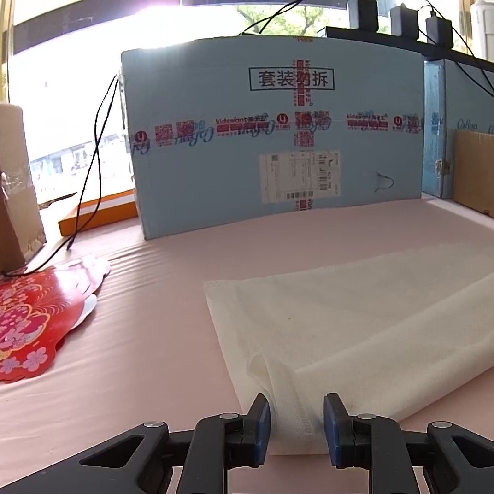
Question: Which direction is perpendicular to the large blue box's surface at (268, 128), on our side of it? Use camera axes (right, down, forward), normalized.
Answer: x=0.23, y=0.28, z=-0.93

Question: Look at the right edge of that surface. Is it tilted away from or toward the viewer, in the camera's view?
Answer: Away from the viewer

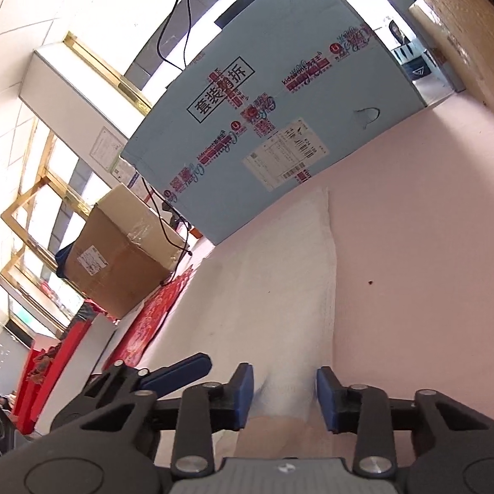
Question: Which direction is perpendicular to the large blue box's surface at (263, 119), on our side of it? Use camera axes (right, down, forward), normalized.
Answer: x=-0.30, y=0.57, z=-0.76

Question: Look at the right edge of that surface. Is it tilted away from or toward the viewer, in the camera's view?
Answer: Toward the viewer

